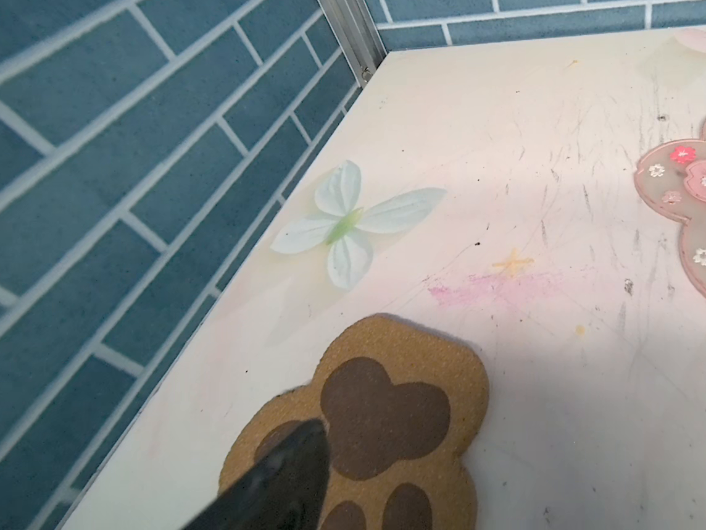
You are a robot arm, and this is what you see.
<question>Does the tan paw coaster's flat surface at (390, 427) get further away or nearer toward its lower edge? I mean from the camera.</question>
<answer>nearer</answer>
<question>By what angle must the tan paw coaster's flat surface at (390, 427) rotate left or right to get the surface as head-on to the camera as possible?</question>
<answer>turn it right by 26 deg</answer>
